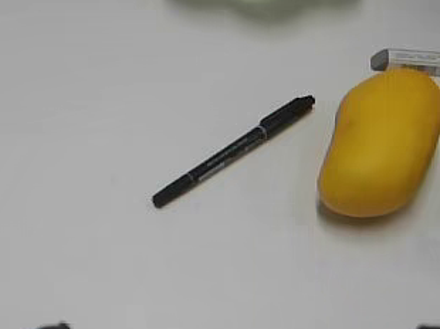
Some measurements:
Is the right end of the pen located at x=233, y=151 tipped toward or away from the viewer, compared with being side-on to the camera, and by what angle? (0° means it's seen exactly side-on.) 27 degrees away.
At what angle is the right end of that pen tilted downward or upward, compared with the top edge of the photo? 34 degrees up.
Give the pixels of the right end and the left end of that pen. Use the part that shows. x=313, y=97 and x=154, y=204
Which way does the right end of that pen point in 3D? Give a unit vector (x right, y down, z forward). x=0.75, y=-0.51, z=0.43
